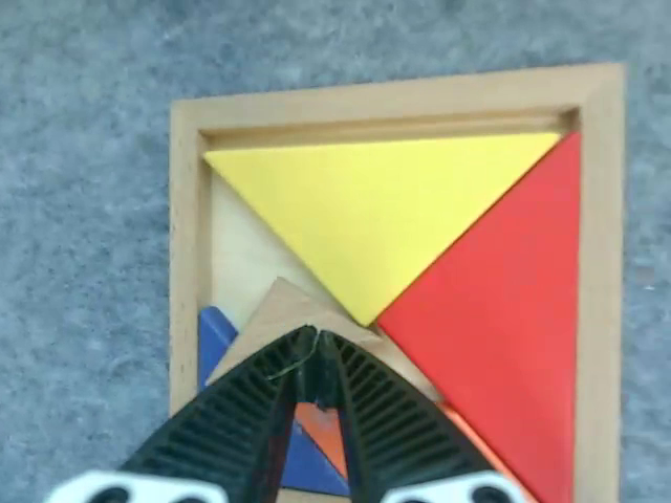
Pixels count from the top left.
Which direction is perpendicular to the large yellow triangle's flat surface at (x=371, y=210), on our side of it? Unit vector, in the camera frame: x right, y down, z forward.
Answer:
[-0.27, -0.02, -0.96]
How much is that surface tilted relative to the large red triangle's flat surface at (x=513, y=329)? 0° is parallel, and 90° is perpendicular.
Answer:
1°
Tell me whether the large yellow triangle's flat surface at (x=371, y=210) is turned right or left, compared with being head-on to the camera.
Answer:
left
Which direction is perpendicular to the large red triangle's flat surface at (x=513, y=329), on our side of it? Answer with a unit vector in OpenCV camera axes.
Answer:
[-0.25, 0.00, -0.97]
